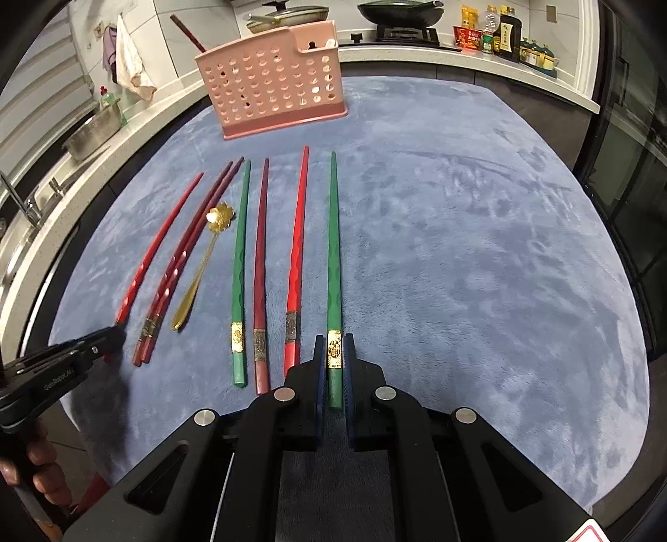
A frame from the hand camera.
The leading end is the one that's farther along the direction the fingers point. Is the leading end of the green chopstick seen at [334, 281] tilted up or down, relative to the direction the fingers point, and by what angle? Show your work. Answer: Ends: upper [333, 152]; lower [335, 410]
Axis, lower to upper (right, down, forward): (0.00, -0.80, 0.60)
Fingers: (0.00, -0.22, 0.98)
Result: 41 degrees up.
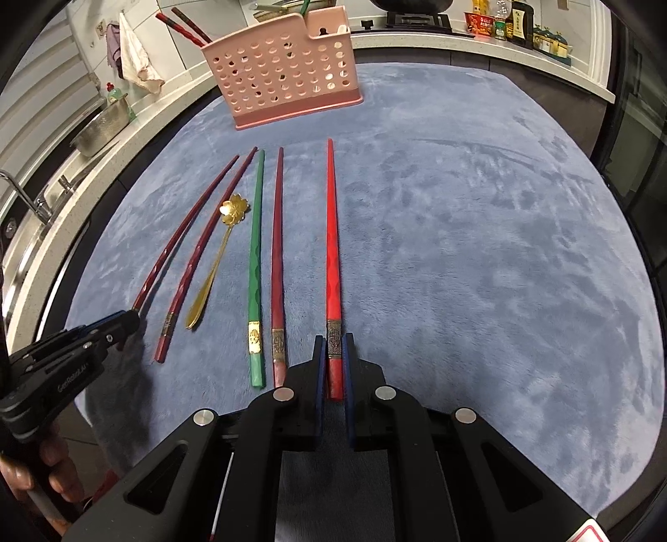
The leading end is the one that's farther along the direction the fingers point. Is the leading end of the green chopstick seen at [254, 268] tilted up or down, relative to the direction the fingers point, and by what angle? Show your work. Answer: Ends: upper [263, 149]; lower [258, 388]
Axis, lower to upper (right, down, forward): (-0.16, -0.82, 0.55)
Fingers: (0.00, -0.22, 0.98)
Result: 43 degrees up.
